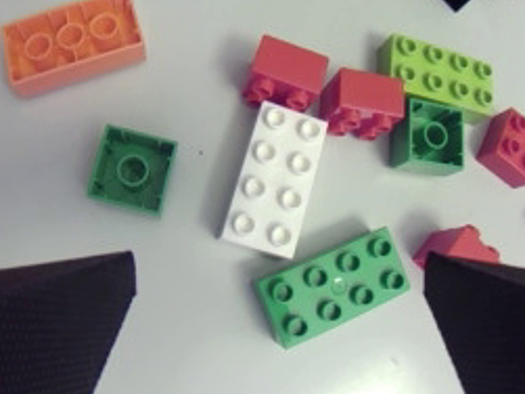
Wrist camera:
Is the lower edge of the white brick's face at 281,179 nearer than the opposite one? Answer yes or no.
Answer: yes
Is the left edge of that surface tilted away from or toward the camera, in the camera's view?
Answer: toward the camera
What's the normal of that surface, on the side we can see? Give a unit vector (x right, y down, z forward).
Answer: [0.16, -0.15, -0.98]
